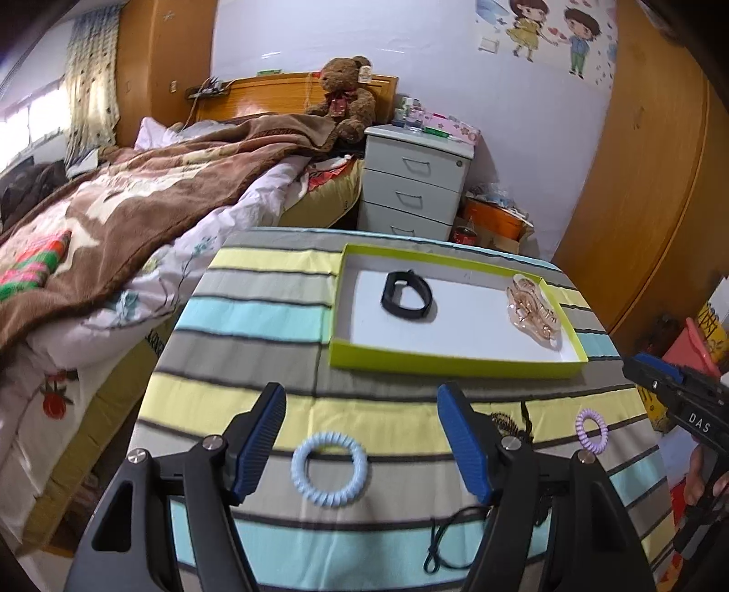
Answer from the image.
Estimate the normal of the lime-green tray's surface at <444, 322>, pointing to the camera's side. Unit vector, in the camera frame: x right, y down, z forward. x=0.13, y=-0.74, z=-0.66
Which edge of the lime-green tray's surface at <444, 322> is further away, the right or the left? The right edge
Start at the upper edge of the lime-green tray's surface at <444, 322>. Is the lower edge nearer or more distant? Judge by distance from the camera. Nearer
